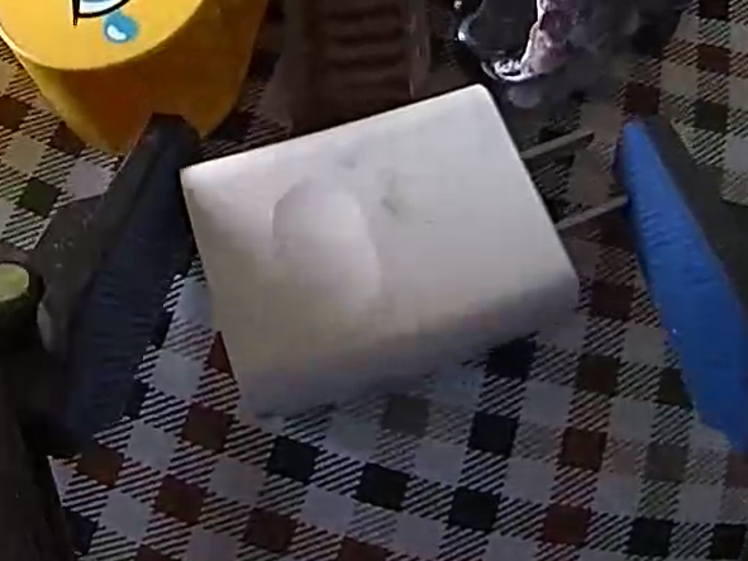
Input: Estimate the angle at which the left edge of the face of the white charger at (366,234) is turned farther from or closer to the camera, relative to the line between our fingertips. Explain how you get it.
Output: Normal (right, down, forward): [-0.02, -0.13, -0.99]
Line between the fingertips: [1.00, 0.01, -0.04]
Result: Closer by 1 degree
